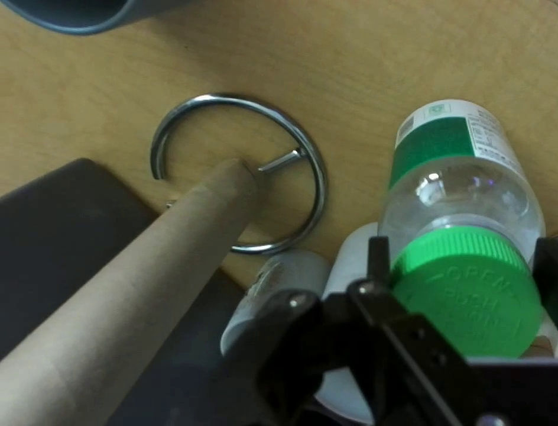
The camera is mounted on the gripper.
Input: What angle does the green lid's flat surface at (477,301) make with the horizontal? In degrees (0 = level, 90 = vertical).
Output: 7°
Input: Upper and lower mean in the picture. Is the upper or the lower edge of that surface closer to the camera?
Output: the upper edge
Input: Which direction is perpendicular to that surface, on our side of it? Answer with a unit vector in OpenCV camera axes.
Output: [-0.27, 0.37, -0.89]
